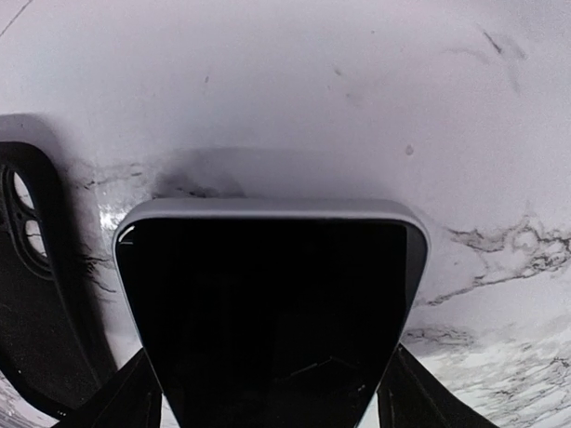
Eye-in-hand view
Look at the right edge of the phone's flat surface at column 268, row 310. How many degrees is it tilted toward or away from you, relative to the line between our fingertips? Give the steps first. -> Normal (right, down, forward): (0.05, 0.43, -0.90)
Line between the fingertips: (1.00, -0.01, 0.06)
Result: 1° toward.
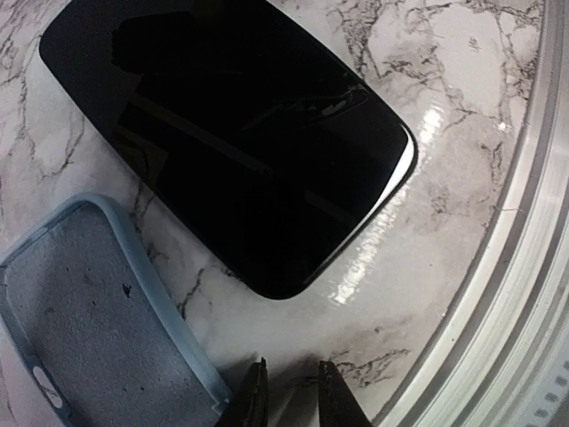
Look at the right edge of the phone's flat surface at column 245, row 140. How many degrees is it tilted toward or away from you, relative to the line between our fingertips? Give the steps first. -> Normal (right, down, forward): (0.00, -0.01, -1.00)
Line between the fingertips: (1.00, -0.02, -0.03)
Result: 2° away.
